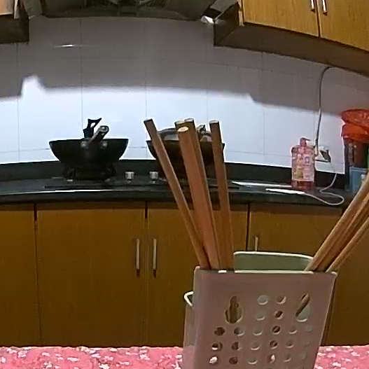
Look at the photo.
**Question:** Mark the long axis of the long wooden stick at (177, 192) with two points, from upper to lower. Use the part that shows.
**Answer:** (147, 119) and (204, 267)

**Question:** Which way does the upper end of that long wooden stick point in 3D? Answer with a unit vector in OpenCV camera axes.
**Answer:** x=-0.33, y=-0.91, z=-0.26

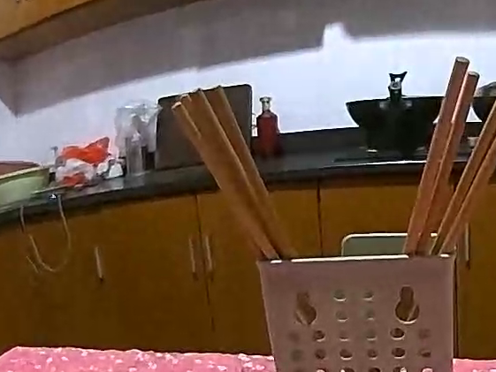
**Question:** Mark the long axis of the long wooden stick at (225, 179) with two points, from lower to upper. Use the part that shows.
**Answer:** (272, 259) and (180, 98)

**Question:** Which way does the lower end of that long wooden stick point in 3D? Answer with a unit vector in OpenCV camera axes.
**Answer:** x=0.49, y=0.82, z=0.29

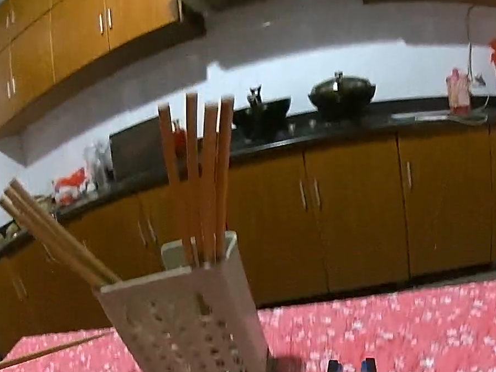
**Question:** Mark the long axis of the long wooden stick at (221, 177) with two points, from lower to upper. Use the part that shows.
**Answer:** (221, 260) and (228, 95)

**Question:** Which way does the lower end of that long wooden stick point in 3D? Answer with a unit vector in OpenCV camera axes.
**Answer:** x=-0.06, y=0.83, z=0.55

